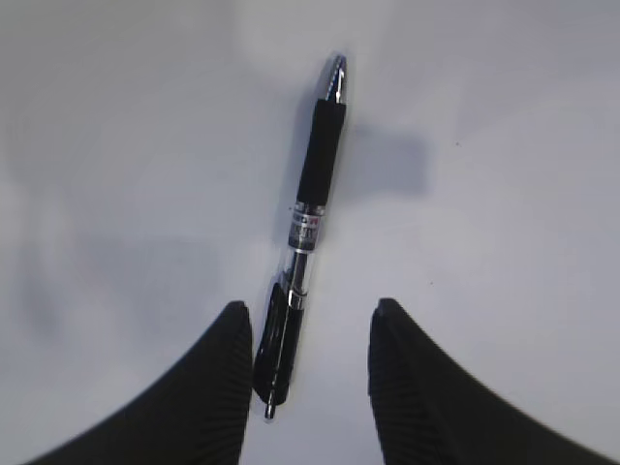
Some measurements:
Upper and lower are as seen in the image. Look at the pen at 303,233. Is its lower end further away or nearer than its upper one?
Further away.

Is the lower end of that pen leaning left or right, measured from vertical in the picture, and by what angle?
13° left.

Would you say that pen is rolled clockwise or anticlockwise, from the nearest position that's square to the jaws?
Clockwise.

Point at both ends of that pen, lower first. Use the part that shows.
262,417 and 343,55

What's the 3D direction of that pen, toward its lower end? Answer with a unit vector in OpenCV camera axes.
[-0.21, 0.94, 0.28]

